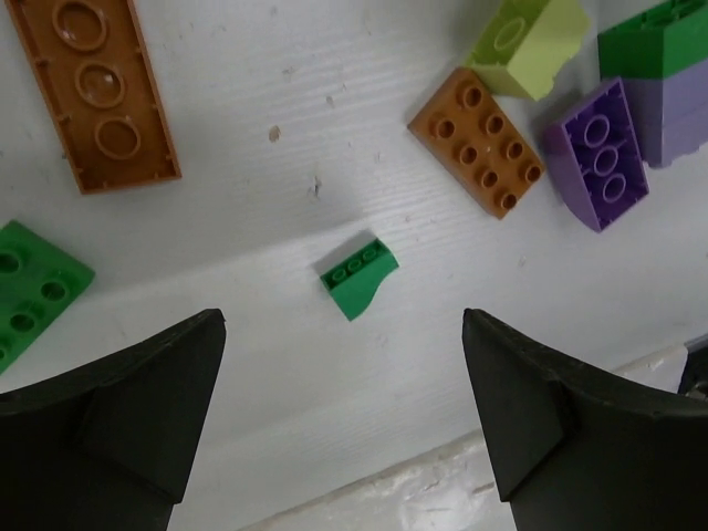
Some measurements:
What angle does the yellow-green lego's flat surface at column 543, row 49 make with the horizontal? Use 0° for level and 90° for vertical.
1 degree
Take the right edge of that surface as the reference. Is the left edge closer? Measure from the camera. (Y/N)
Y
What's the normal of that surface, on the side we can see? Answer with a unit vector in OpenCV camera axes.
(0.30, 0.40, -0.87)
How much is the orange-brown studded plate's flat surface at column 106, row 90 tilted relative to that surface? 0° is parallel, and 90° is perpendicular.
1 degree
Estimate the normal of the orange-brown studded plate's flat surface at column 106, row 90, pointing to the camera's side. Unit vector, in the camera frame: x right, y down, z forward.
(0.32, 0.39, -0.86)
